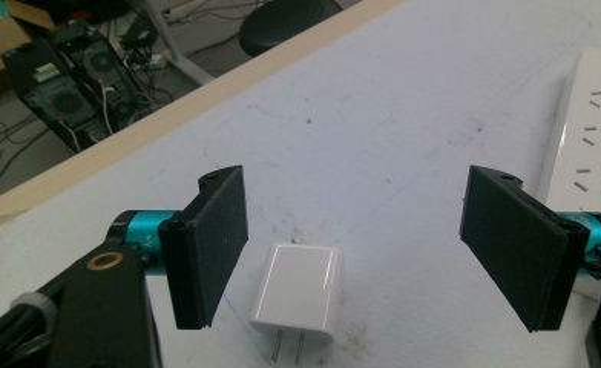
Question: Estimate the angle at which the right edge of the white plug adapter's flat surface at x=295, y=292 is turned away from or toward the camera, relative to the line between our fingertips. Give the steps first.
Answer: Normal (right, down, forward): [-0.25, -0.61, -0.75]
Line between the fingertips: [1.00, 0.01, -0.08]
Result: Toward the camera by 11°

